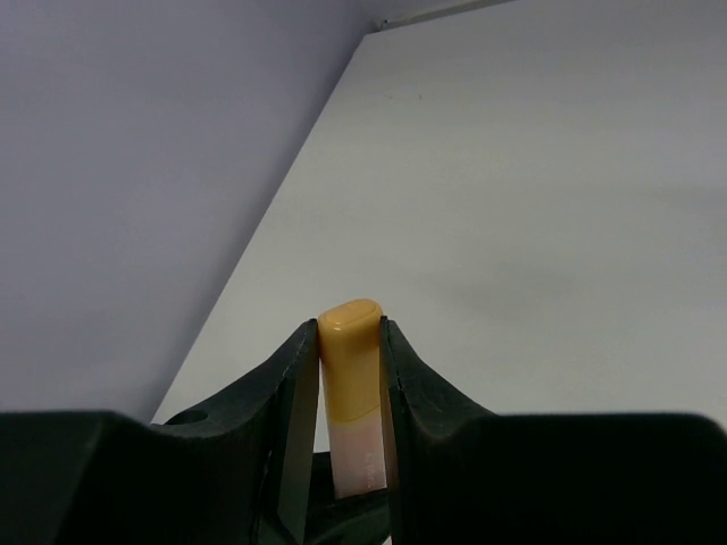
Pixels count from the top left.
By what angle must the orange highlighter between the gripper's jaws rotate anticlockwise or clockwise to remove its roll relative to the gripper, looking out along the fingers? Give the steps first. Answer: Ends: upper (345, 300); lower (359, 496)
Axis, lower to upper (right, down, forward): [-0.04, -0.89, -0.45]
Fingers: [0.00, -0.76, 0.65]
Result: turn it 2 deg clockwise
